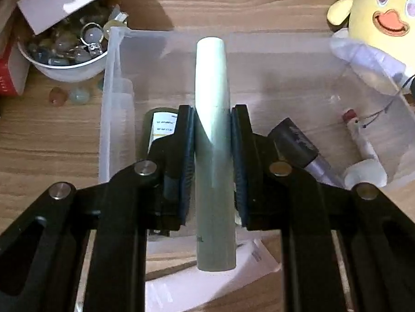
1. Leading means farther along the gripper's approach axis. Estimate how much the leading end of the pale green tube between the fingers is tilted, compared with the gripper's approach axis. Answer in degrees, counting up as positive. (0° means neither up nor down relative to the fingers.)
40
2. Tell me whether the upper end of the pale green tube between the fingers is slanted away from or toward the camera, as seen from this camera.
Away.
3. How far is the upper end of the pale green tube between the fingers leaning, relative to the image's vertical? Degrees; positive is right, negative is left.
-2
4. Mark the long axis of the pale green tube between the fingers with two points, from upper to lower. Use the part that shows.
column 211, row 37 and column 217, row 271
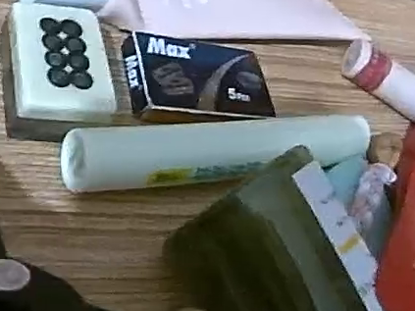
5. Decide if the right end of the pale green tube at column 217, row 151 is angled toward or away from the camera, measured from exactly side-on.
Away.
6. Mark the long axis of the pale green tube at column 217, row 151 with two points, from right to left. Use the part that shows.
column 371, row 126 and column 60, row 167
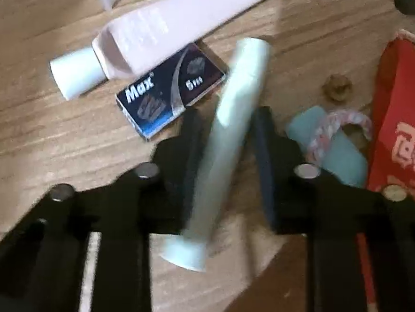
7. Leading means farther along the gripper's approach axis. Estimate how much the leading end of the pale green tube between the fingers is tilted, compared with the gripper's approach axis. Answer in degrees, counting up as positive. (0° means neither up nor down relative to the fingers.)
46
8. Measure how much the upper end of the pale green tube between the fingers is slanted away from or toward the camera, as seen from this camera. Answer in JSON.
{"direction": "away", "degrees": 7}
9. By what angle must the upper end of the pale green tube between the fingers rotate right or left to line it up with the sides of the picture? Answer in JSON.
{"turn": "left", "degrees": 17}
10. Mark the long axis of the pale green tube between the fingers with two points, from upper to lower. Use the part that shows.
column 256, row 37 and column 187, row 269
